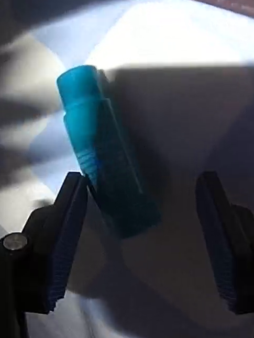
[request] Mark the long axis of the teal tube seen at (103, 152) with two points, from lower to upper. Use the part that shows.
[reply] (137, 234) and (72, 68)
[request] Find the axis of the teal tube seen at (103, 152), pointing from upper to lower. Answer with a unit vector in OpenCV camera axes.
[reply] x=0.36, y=0.93, z=0.02
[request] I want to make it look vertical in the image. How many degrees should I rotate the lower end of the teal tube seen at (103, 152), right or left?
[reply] Turn it left by 21 deg
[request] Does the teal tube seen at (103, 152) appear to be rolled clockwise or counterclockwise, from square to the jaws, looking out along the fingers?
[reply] Counterclockwise
